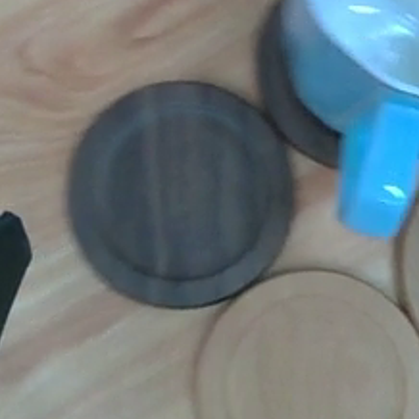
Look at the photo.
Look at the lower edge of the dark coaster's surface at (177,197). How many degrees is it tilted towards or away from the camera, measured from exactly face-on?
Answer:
towards by 8 degrees
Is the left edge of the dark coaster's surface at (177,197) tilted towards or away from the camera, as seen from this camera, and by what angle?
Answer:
away by 3 degrees
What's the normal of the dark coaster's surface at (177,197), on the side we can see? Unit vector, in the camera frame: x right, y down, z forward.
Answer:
[-0.01, -0.12, -0.99]
